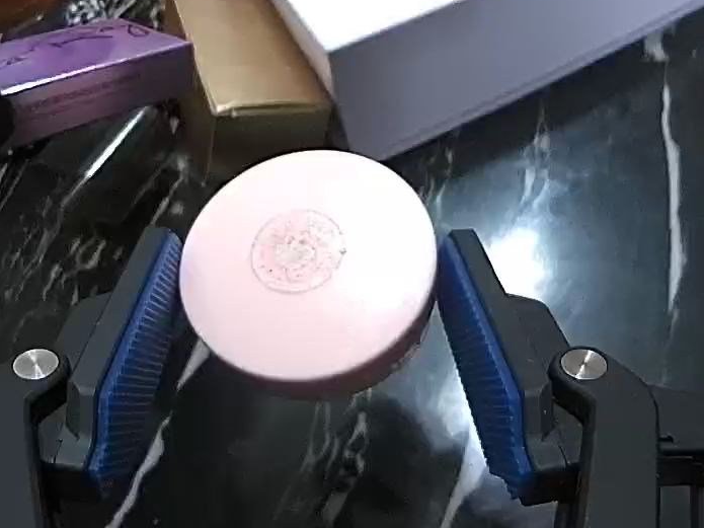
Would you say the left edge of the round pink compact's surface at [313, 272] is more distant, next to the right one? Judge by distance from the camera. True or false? True.
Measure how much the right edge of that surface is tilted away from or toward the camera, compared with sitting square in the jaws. Toward by 10 degrees.
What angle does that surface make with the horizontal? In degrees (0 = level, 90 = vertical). 5 degrees.
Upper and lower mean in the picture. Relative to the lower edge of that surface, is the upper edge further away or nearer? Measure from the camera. Further away.
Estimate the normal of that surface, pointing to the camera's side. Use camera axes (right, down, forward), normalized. x=-0.11, y=-0.44, z=-0.89
